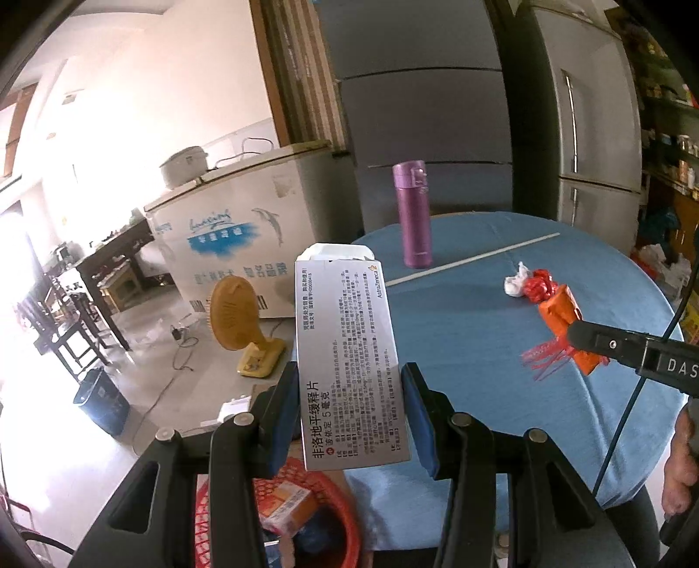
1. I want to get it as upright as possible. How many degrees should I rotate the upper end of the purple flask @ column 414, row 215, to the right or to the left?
0°
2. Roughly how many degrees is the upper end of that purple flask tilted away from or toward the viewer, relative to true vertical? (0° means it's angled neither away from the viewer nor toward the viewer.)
2° toward
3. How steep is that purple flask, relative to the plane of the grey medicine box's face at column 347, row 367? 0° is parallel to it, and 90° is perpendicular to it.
59°
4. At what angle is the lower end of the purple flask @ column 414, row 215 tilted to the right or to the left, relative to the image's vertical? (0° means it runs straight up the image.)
5° right
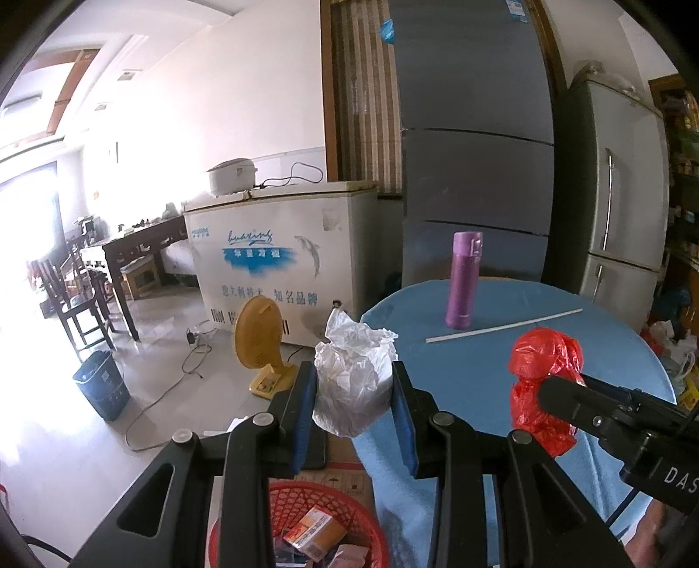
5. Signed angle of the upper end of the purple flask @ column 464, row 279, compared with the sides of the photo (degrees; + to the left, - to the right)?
-7
